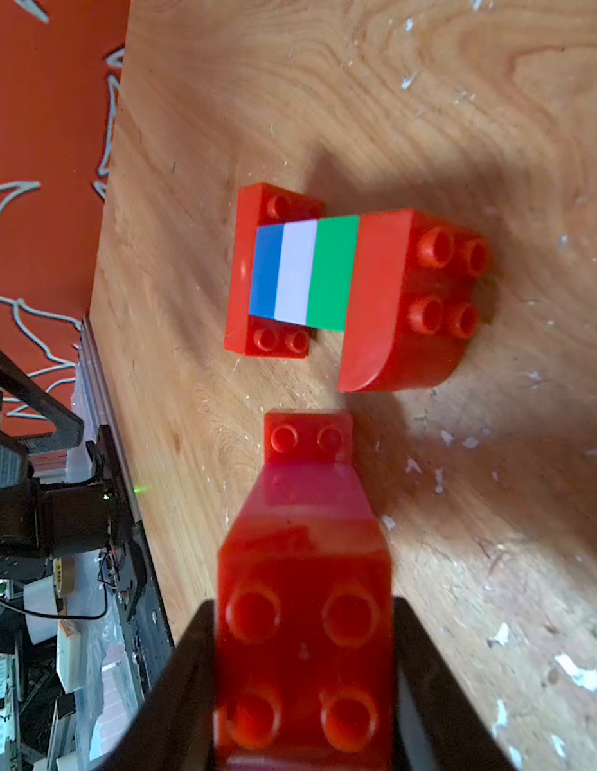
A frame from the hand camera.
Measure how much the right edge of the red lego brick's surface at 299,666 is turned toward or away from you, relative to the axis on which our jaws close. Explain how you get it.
Normal (right, down, forward): (-0.04, -0.11, -0.99)
Line between the fingertips: (1.00, 0.01, -0.02)
Result: 1 deg toward me
